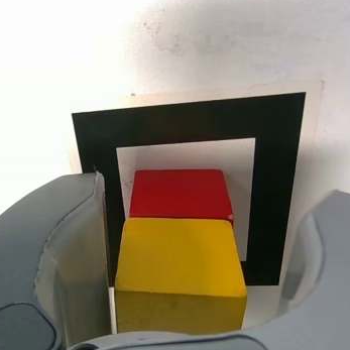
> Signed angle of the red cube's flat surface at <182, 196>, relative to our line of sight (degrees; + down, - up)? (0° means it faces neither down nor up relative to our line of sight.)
-59
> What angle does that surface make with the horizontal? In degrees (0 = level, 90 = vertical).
90 deg
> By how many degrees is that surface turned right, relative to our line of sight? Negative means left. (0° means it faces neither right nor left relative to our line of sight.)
1
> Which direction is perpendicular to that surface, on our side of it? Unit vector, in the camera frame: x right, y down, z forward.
x=0.00, y=-0.88, z=-0.48
